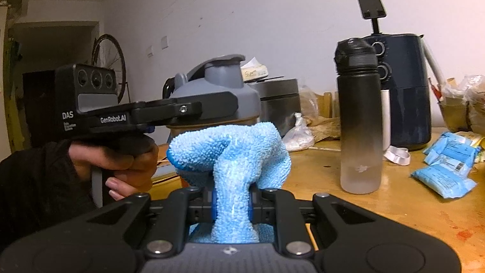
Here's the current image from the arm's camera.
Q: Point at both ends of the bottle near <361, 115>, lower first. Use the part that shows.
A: <359, 193> and <353, 38>
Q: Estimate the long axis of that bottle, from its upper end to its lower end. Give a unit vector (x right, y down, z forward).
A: [0.11, 0.98, 0.19]
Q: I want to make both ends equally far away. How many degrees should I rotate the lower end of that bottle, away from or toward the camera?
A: Turn it 9 deg toward the camera.
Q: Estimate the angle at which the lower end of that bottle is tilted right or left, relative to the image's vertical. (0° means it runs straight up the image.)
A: 2 deg right.
